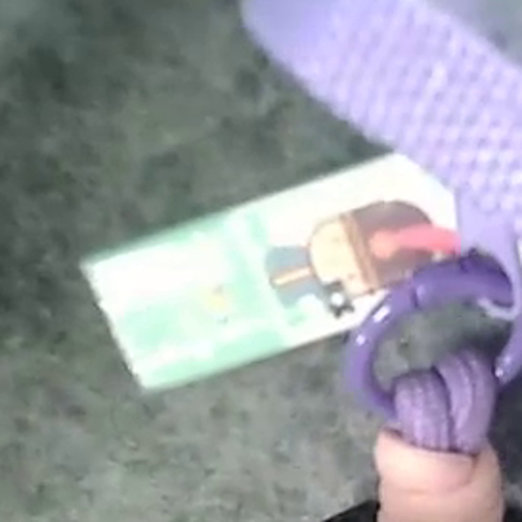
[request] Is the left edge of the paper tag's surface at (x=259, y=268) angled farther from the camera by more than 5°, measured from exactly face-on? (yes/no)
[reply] yes
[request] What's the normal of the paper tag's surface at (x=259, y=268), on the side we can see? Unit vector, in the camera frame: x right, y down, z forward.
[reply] [-0.27, 0.13, -0.95]
